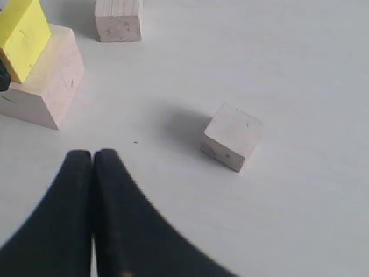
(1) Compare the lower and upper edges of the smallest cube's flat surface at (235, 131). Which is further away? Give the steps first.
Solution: Normal (right, down, forward): (0.03, -0.39, -0.92)
Result: upper
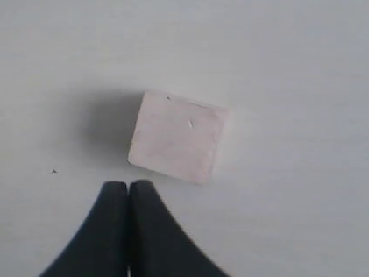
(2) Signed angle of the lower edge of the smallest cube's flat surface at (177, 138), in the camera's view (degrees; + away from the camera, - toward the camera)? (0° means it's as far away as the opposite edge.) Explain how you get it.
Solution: Normal (right, down, forward): (-0.17, 0.06, -0.98)
Result: 3
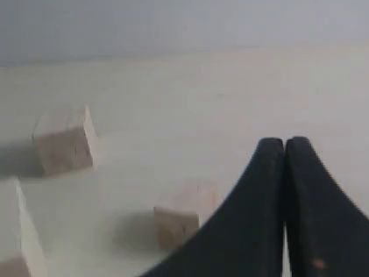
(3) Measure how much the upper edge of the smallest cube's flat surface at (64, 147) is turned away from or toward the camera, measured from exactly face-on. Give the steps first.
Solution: Normal (right, down, forward): (0.14, 0.53, -0.84)
Result: 33° toward
